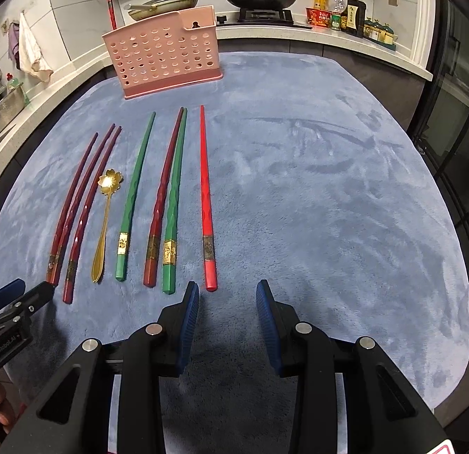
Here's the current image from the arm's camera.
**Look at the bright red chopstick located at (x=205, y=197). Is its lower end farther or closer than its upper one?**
closer

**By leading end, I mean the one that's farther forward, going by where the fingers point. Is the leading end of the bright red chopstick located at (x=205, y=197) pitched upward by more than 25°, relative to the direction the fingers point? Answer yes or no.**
yes

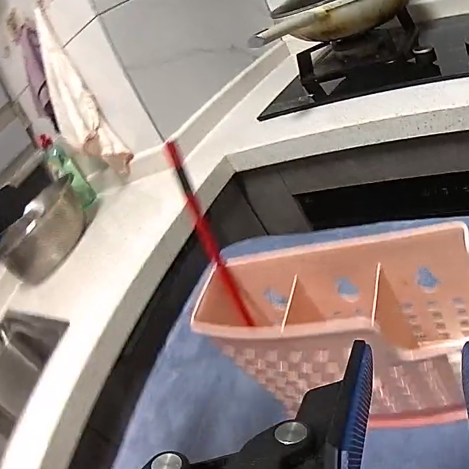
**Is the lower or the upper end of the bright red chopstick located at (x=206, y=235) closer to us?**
upper

